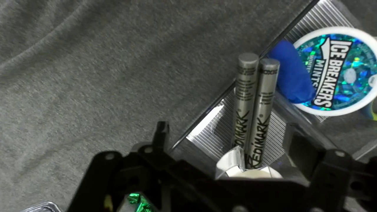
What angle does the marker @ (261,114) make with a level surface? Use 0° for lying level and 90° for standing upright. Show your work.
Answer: Ends: upper (271,58); lower (251,169)
Axis, lower to upper (right, down, forward): x=0.02, y=-0.91, z=-0.41
Up: x=-0.04, y=0.32, z=-0.94
Result: 5°
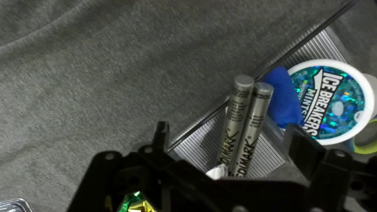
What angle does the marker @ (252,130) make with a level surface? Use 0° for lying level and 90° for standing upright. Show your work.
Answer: Ends: upper (267,83); lower (236,177)
Axis, lower to upper (right, down, forward): x=0.16, y=-0.90, z=-0.41
Up: x=-0.03, y=0.30, z=-0.95
Result: 6°
